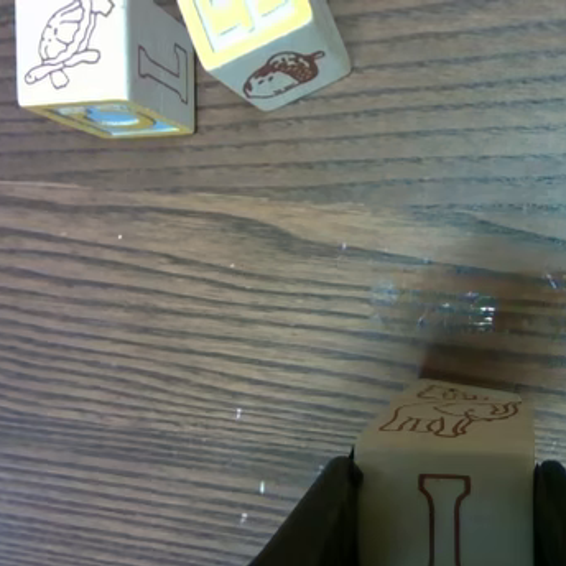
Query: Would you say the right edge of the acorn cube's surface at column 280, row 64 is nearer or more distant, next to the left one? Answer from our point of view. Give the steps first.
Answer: Normal (right, down, forward): [0.34, 0.92, -0.20]
Result: More distant.
